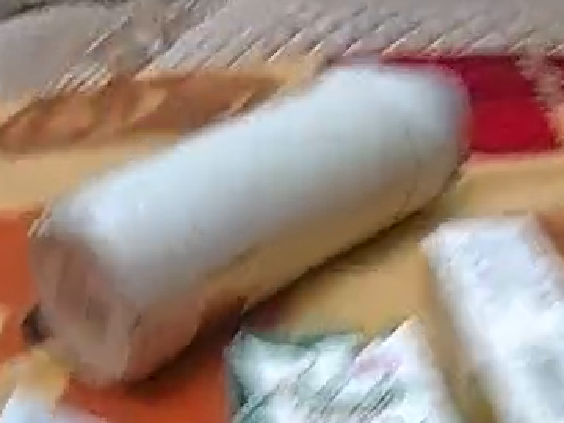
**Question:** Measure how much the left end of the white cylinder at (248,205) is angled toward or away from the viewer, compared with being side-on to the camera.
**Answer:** 39 degrees toward

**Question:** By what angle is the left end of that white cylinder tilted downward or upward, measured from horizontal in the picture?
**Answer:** 29 degrees down

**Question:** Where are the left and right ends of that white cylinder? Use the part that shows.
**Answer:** (43,331) and (466,100)

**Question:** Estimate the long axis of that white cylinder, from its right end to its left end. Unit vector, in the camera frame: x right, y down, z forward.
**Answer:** x=-0.70, y=0.37, z=-0.61

